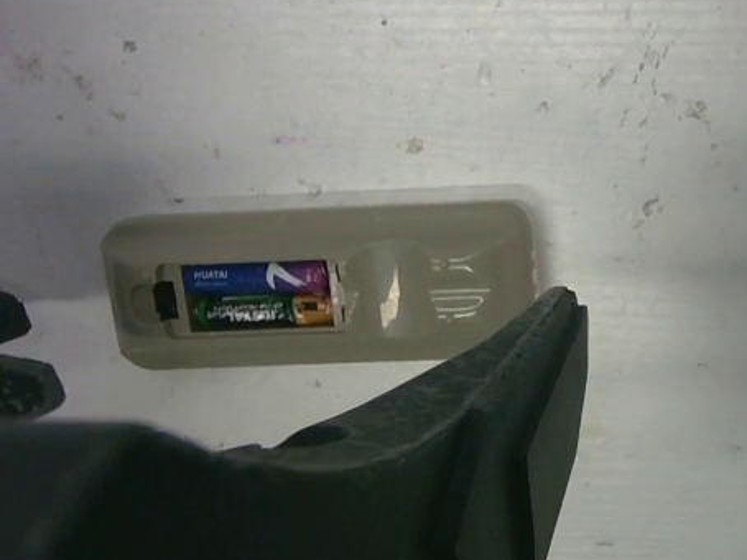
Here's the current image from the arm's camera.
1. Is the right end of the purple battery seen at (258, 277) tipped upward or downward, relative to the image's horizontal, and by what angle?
Upward by 1 deg
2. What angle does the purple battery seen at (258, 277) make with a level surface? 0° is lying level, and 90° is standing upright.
0 deg
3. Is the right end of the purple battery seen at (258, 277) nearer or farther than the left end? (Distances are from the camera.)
Nearer
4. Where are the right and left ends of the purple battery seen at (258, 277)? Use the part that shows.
(328, 275) and (183, 279)
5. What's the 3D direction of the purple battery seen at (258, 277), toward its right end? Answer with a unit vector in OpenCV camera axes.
[0.91, -0.01, -0.42]
